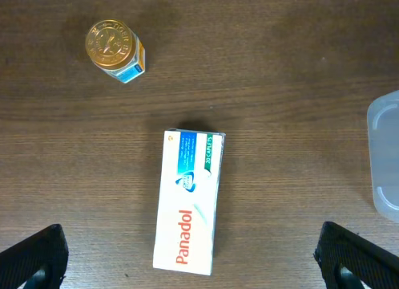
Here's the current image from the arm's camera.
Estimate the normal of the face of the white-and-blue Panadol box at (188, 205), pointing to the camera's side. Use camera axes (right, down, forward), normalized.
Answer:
x=-0.02, y=-0.03, z=-1.00
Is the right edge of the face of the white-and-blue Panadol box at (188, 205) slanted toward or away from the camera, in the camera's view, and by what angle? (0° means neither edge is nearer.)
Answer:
Toward by 4 deg.
